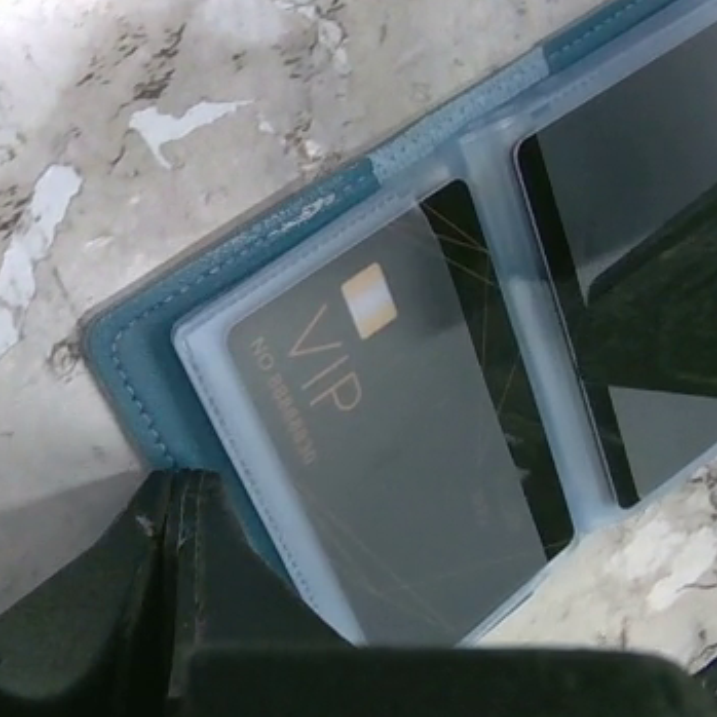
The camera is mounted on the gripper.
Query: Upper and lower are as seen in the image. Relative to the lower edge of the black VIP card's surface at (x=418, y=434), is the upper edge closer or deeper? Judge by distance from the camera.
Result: Closer
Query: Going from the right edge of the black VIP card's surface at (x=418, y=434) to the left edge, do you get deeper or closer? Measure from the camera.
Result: Closer
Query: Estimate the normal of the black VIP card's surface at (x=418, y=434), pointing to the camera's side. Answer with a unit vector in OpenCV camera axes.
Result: (0.57, 0.17, -0.80)
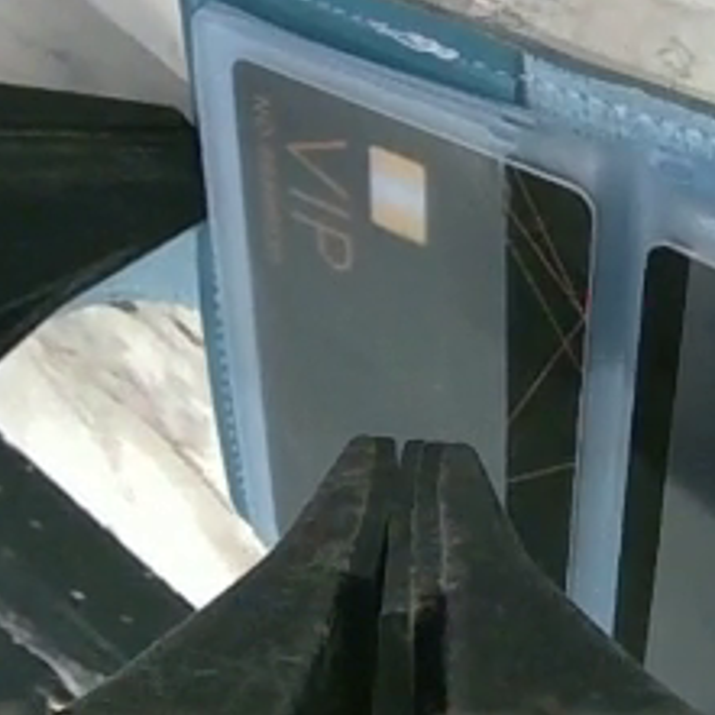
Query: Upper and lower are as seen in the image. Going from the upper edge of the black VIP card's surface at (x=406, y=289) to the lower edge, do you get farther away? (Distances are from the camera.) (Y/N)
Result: Y
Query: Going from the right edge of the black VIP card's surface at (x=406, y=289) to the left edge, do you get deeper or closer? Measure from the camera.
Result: Deeper
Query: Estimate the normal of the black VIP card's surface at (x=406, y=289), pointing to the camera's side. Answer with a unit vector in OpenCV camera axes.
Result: (-0.68, 0.43, -0.59)
